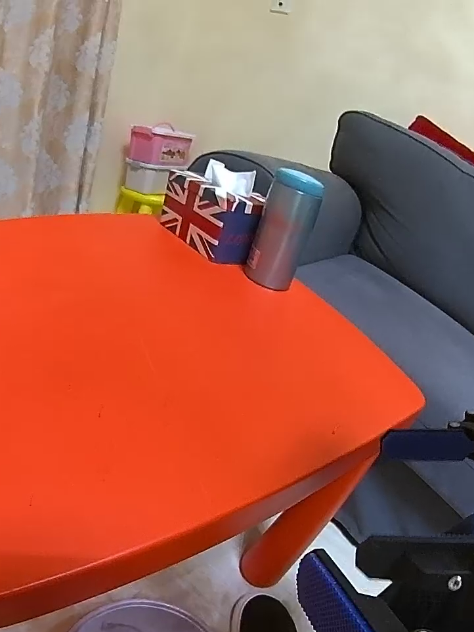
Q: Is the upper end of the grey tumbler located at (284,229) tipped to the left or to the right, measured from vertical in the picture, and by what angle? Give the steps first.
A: Ends: upper (304,173); lower (263,286)
Result: Right by 20°.
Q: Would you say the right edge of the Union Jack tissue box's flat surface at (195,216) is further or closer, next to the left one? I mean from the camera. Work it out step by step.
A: Normal (right, down, forward): [-0.77, 0.06, -0.63]
Result: Closer.
